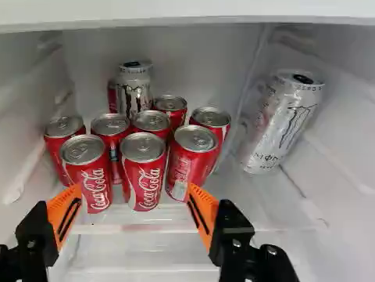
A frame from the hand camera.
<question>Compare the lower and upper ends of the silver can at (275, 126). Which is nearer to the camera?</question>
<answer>the upper end</answer>
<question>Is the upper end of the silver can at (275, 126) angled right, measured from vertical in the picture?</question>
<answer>yes</answer>
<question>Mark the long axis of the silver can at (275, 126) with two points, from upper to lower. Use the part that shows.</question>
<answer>(304, 71) and (250, 173)</answer>
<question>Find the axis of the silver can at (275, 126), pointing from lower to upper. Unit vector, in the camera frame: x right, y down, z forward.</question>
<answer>(0.16, -0.81, -0.57)</answer>
